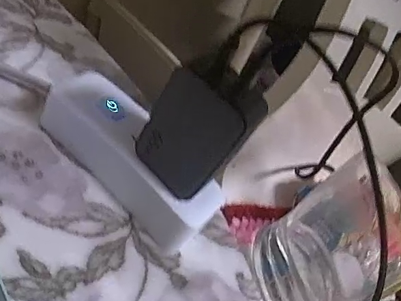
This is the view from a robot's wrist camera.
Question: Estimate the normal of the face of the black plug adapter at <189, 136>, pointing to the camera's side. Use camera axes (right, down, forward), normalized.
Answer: [-0.46, 0.37, -0.81]

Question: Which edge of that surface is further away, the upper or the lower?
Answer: Lower

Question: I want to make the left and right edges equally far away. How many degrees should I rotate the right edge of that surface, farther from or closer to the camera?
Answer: Turn it farther from the camera by 30°

